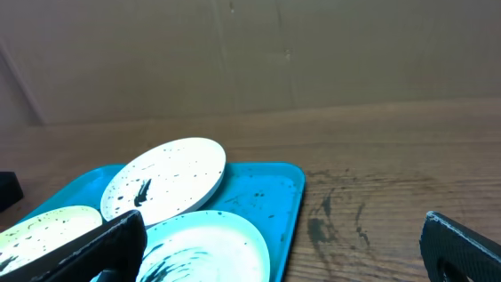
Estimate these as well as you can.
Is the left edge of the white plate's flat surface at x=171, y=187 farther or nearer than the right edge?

Farther

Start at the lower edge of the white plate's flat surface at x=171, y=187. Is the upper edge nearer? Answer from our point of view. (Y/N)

N

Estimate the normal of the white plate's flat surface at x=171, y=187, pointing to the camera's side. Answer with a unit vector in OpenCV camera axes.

(-0.27, -0.79, -0.56)

